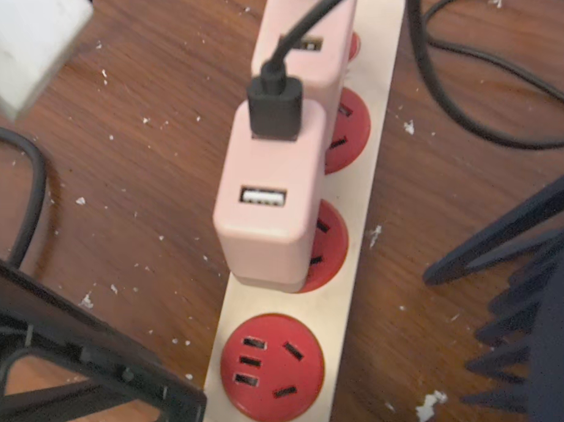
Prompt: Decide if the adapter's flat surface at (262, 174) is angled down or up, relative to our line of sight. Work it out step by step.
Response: Normal (right, down, forward): x=-0.07, y=-0.39, z=-0.92
Result: up

